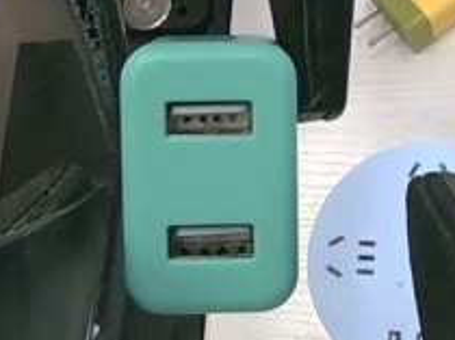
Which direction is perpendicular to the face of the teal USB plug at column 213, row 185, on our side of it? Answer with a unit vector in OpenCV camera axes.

x=0.00, y=0.16, z=-0.99

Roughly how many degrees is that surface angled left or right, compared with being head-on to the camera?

Left by 1°

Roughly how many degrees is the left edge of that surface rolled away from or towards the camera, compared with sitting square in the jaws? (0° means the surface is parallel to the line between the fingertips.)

Towards by 2°

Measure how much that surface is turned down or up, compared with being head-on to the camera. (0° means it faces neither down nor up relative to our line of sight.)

Down by 10°

